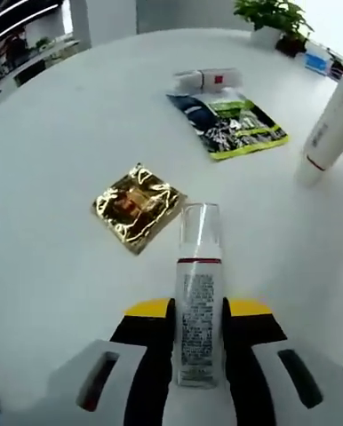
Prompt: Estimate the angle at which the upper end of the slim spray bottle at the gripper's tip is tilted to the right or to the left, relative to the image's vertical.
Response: 1 degree to the right

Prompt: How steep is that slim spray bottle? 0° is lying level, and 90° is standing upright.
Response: 8 degrees

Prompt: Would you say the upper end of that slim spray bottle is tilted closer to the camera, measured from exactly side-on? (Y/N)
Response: N

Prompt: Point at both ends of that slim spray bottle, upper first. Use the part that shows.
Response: (201, 202) and (196, 389)

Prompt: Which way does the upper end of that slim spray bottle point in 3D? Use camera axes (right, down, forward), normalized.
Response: x=0.10, y=-0.82, z=0.56

